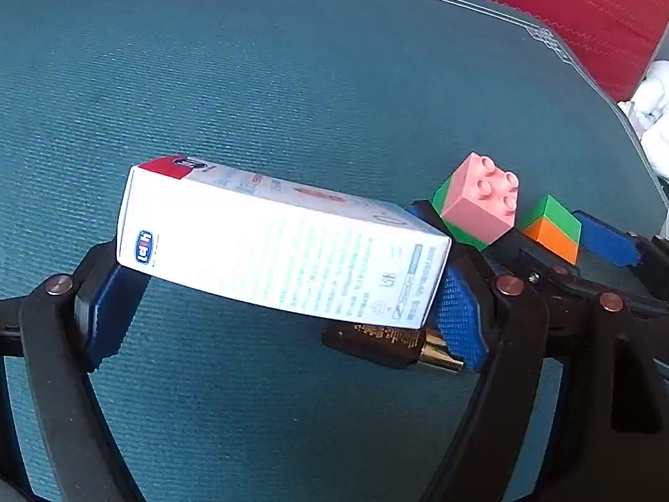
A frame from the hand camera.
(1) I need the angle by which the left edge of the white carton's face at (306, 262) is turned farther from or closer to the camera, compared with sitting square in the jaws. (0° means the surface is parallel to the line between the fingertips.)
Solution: 0 degrees
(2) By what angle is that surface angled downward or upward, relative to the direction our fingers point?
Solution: 21 degrees upward
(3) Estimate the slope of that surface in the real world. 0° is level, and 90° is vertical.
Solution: 43 degrees
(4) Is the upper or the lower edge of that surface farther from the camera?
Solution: The lower edge
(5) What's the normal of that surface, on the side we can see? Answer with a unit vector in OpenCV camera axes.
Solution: [0.15, 0.28, -0.95]
